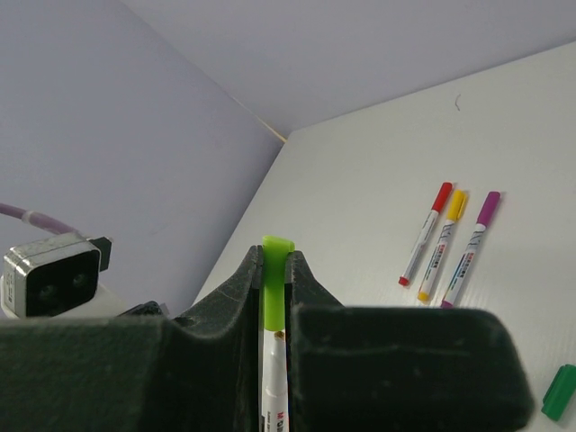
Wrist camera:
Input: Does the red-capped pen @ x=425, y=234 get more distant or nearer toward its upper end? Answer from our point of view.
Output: More distant.
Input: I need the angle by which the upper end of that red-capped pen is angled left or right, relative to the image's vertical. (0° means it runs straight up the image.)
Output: 24° right.
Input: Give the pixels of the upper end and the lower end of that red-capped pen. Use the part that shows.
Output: x=448, y=182 and x=402, y=285
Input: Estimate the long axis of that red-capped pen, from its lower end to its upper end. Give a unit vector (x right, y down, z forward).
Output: (0.47, -0.85, 0.22)
